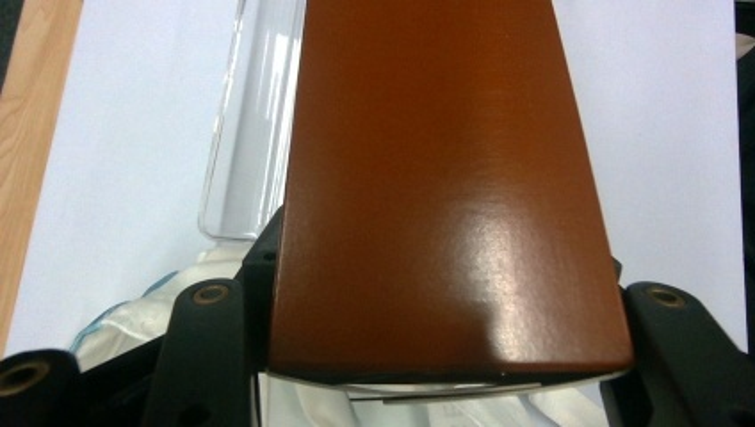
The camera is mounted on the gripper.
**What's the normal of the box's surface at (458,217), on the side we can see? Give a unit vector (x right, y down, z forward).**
(-0.02, -0.32, -0.95)

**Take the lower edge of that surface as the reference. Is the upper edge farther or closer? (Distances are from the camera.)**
Farther.

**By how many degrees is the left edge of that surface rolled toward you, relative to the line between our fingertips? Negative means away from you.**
-1

